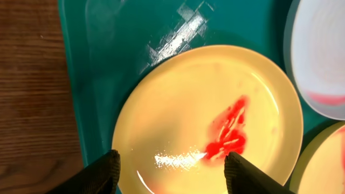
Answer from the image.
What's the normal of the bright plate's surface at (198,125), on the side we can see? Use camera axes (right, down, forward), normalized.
[0.17, 0.21, -0.96]

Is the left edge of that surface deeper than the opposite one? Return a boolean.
false

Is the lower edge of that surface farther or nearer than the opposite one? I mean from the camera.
farther

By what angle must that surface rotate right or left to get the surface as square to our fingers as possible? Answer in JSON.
{"turn": "left", "degrees": 10}

